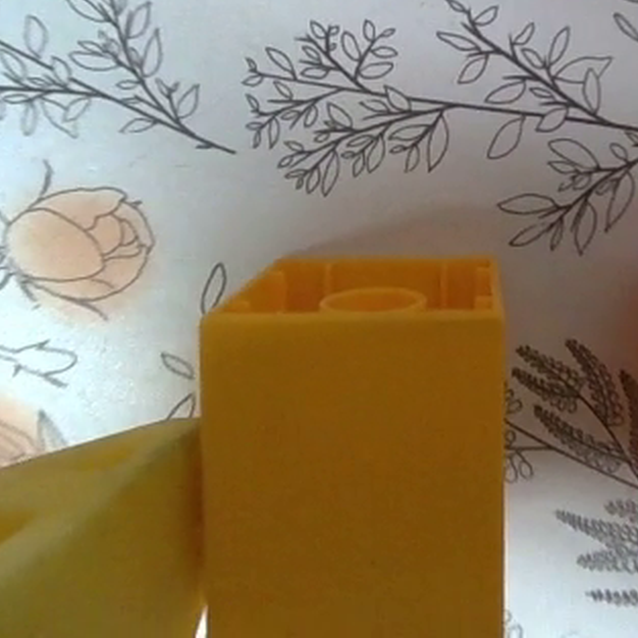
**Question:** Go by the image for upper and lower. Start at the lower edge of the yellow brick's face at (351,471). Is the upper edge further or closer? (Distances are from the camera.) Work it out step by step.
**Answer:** Normal (right, down, forward): (-0.19, 0.22, -0.96)
Result: closer

